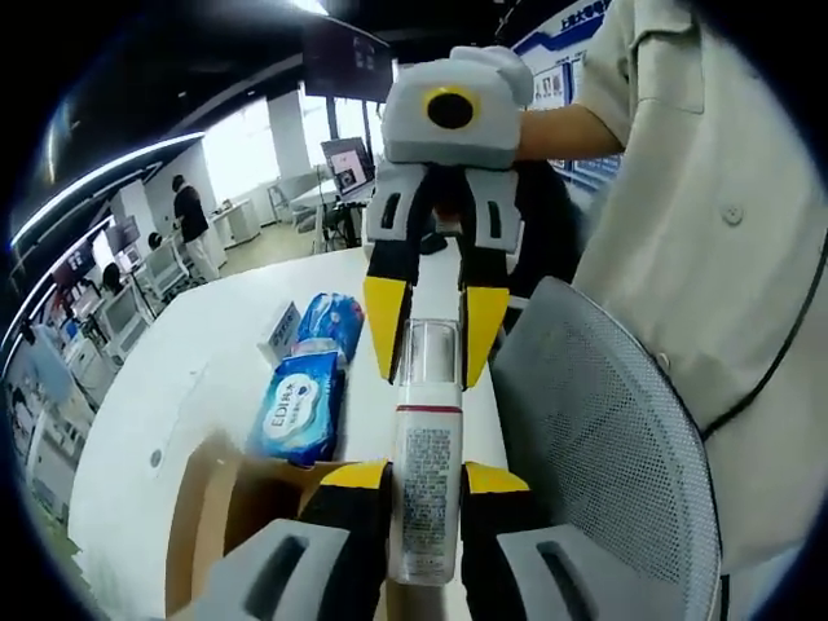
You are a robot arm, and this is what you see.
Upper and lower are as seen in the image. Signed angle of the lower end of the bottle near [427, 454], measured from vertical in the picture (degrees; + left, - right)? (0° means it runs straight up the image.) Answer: 2
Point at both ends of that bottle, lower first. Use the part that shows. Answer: [422, 585] and [431, 320]
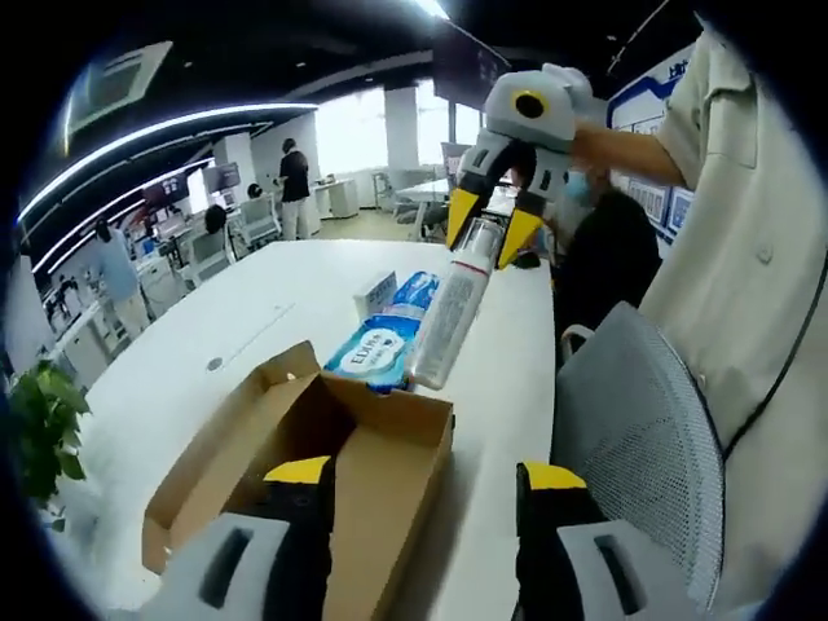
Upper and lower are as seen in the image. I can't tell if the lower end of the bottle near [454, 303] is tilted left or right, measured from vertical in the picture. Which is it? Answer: left
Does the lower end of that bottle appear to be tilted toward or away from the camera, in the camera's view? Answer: toward
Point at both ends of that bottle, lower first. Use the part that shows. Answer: [419, 385] and [488, 221]
